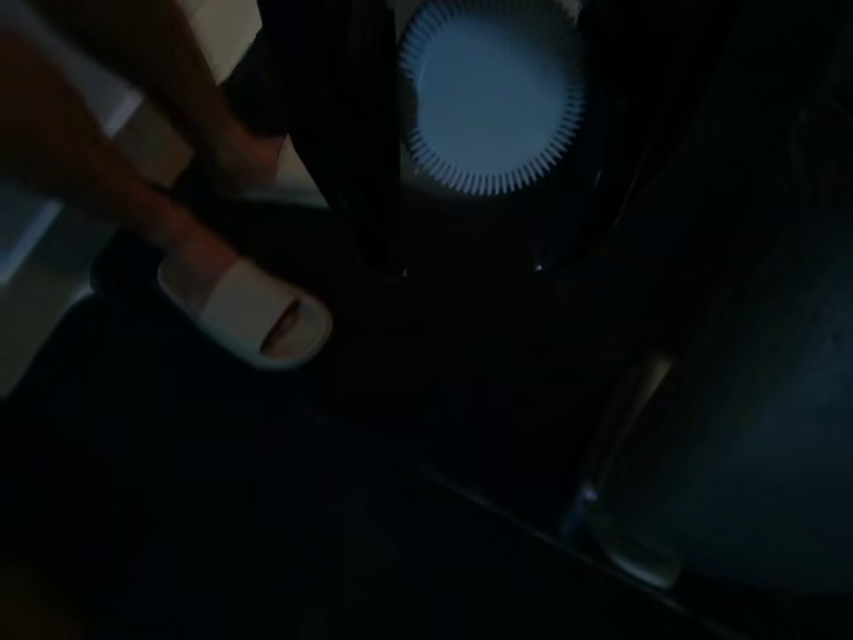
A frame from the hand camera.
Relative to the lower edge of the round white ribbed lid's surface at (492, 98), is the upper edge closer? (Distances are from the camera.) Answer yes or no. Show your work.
Normal (right, down, forward): [-0.13, 0.57, -0.81]
Result: Yes
